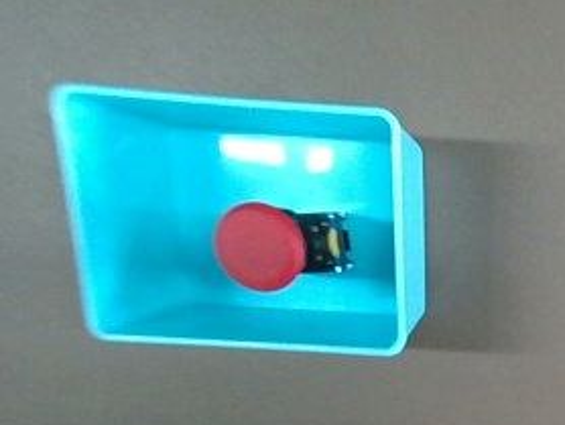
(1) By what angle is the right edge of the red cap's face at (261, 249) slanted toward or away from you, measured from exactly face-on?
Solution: Toward by 20°.
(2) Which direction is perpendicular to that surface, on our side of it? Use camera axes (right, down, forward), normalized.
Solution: [-0.31, -0.03, -0.95]
